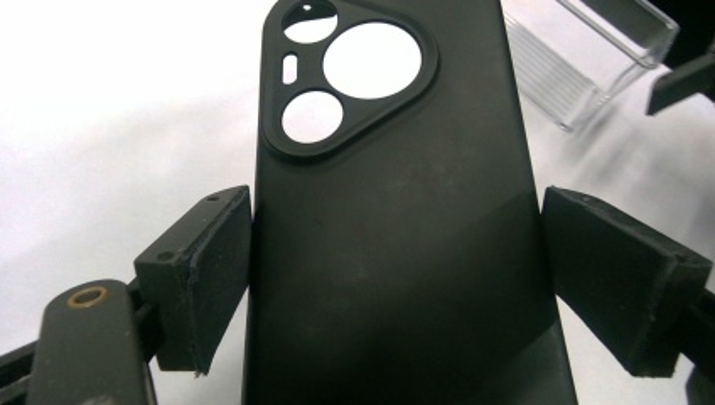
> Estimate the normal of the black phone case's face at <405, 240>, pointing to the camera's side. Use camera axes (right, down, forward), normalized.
(-0.05, -0.32, -0.95)
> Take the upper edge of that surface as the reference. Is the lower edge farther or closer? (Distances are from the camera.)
Closer
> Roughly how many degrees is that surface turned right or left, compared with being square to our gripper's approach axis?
Left by 4 degrees
